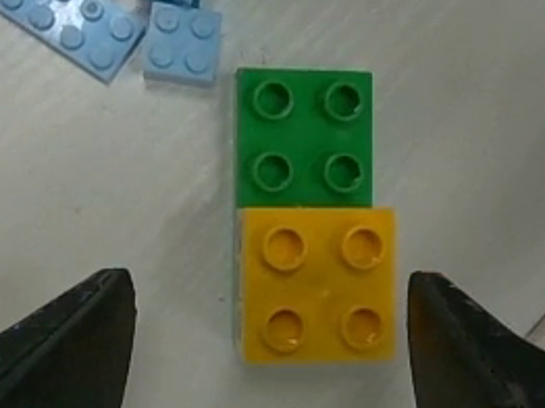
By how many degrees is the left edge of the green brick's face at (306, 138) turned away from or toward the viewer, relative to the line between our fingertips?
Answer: 8 deg toward the viewer.
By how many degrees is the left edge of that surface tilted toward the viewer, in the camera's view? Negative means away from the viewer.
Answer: 7
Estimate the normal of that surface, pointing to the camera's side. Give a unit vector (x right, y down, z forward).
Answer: x=0.08, y=-0.06, z=-1.00
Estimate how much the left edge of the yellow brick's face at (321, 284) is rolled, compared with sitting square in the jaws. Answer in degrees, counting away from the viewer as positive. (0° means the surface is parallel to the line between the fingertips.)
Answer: -8
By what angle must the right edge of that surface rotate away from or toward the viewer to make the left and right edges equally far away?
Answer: Turn it 8 deg toward the viewer.
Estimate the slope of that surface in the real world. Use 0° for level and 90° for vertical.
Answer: 2 deg.
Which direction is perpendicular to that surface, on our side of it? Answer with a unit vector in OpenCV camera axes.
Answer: x=0.08, y=0.00, z=-1.00
